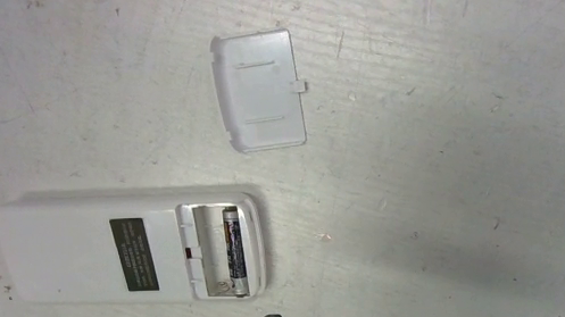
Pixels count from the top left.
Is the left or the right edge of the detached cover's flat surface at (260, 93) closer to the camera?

the right edge

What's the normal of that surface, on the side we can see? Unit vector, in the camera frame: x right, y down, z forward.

[-0.28, 0.12, -0.95]

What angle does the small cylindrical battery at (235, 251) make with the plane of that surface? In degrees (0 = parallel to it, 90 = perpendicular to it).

1 degree

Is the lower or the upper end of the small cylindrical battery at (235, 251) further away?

the lower end

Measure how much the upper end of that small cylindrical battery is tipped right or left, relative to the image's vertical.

8 degrees left

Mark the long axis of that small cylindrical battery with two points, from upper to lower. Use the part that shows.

(229, 207) and (241, 295)

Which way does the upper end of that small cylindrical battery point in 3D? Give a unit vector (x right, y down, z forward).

[-0.07, -0.99, -0.08]

